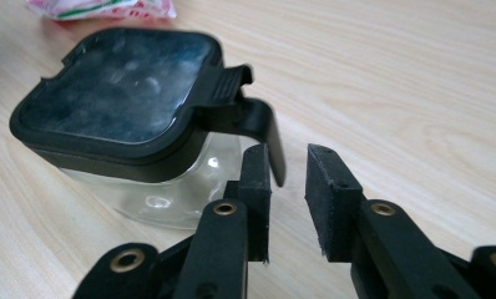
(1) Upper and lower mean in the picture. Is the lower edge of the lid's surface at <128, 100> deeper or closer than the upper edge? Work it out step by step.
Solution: Normal (right, down, forward): [-0.12, -0.54, -0.83]
Result: closer
